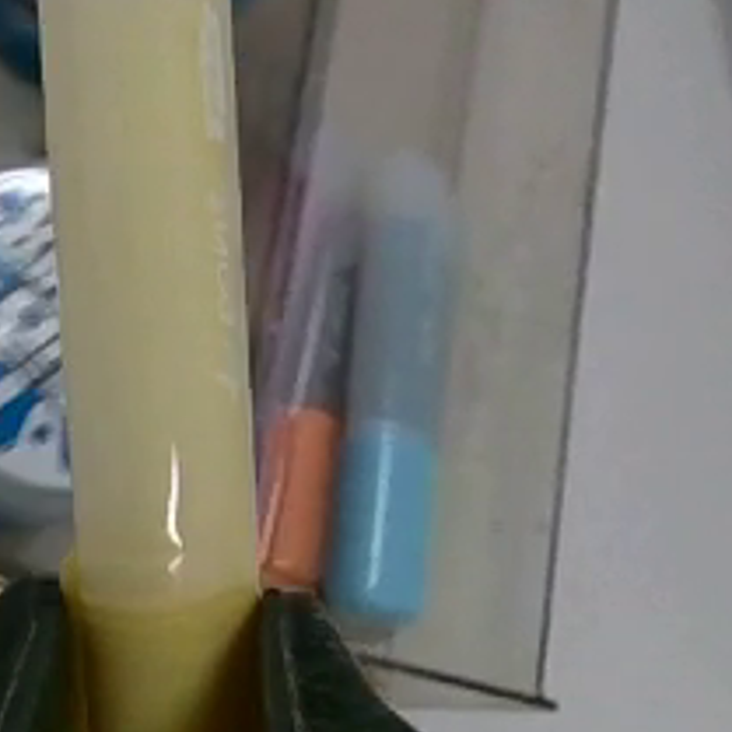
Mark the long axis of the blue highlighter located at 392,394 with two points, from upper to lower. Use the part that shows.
411,152 and 373,633
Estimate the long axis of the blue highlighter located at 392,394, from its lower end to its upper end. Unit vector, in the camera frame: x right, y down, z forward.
(0.07, -0.83, 0.55)
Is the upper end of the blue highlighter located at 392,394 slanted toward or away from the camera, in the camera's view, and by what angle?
33 degrees away
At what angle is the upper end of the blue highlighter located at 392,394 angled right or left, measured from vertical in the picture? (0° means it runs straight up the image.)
4 degrees right
